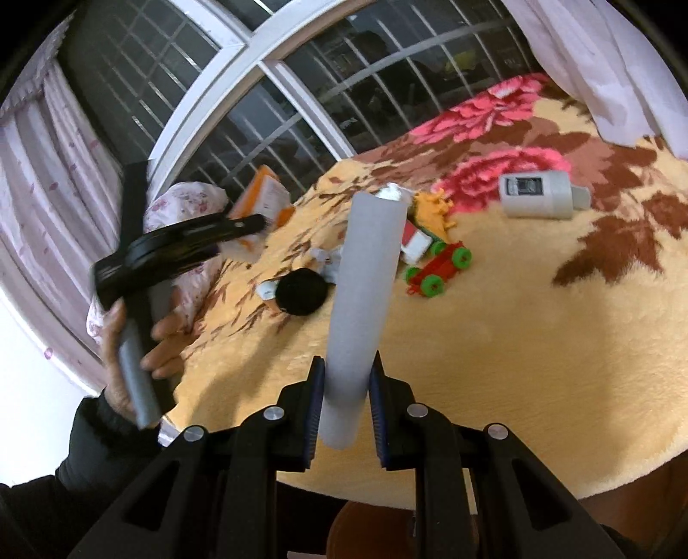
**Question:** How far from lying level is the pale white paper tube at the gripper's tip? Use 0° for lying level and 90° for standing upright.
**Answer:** 44°

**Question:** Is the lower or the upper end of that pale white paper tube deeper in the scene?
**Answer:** the lower end

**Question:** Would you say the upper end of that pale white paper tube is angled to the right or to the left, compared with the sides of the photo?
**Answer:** to the right

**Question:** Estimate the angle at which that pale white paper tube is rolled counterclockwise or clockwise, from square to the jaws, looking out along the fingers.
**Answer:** clockwise by 9°

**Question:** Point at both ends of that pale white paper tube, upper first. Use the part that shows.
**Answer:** [382, 195] and [333, 448]

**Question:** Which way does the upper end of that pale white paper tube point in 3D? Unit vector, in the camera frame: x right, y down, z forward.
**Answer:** (0.15, -0.95, -0.27)

